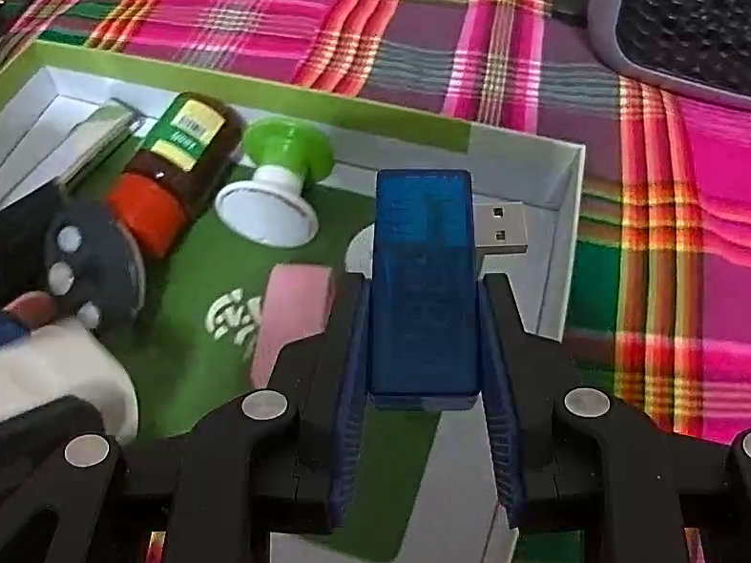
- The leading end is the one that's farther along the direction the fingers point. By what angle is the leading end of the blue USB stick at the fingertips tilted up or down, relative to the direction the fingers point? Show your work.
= Ends: upper (x=421, y=170); lower (x=422, y=409)
Axis, lower to upper (right, down, forward): (0.04, -0.91, 0.42)
Fingers: (0.06, -0.47, 0.88)
Result: 37 degrees up
